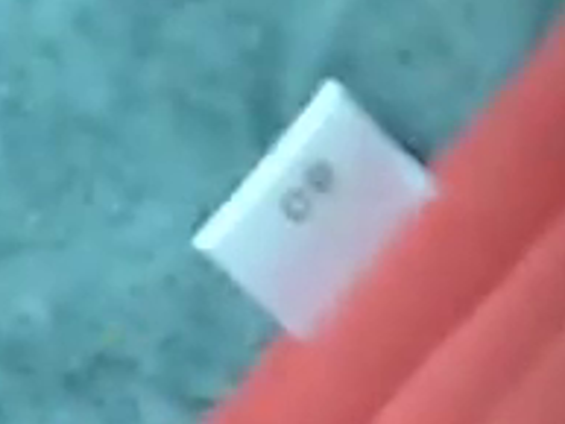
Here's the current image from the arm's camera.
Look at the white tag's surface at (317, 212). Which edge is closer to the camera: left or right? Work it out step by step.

Normal (right, down, forward): (0.22, 0.18, -0.96)
Result: left

